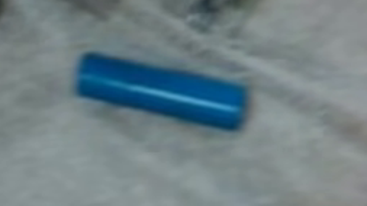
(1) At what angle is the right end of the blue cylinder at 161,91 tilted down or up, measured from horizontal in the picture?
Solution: 12 degrees down.
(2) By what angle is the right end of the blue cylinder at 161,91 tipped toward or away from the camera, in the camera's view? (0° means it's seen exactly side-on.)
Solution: 10 degrees toward.
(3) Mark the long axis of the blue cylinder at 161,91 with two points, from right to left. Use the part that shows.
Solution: 246,110 and 77,73
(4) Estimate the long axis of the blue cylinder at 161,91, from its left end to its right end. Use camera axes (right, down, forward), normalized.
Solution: x=0.97, y=0.21, z=-0.14
